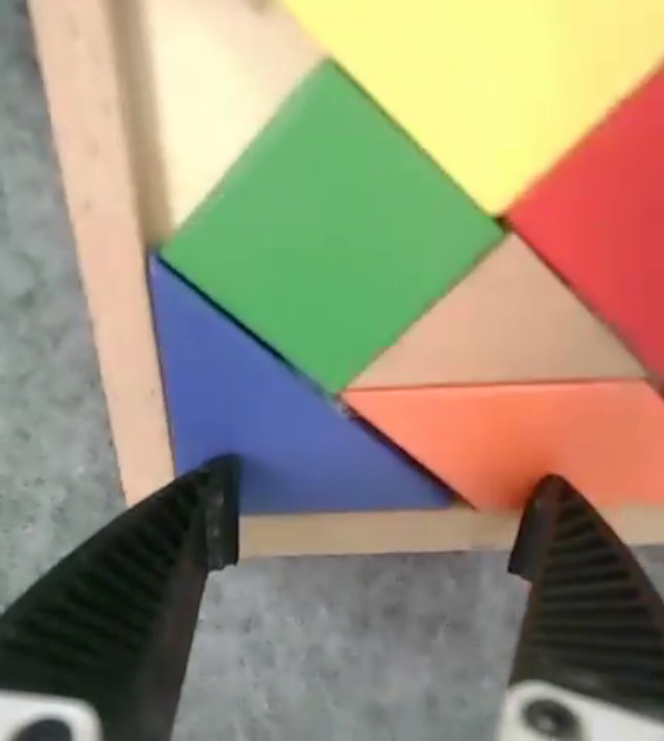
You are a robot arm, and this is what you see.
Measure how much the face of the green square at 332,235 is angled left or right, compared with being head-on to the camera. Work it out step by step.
Normal (right, down, forward): x=0.04, y=0.43, z=-0.90
Result: Right by 2 degrees.
